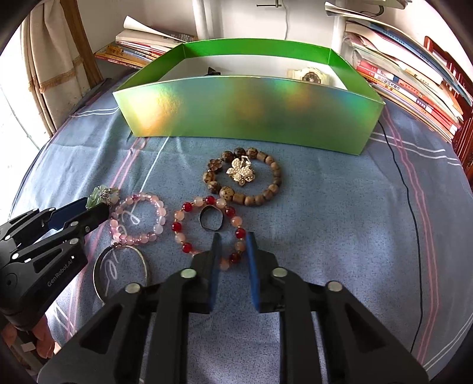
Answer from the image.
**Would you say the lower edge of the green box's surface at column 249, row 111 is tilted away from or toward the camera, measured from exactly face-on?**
Away.

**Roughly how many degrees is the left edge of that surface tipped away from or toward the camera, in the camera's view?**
8° away.

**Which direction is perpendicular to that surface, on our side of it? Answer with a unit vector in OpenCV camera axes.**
x=-0.16, y=0.85, z=-0.49

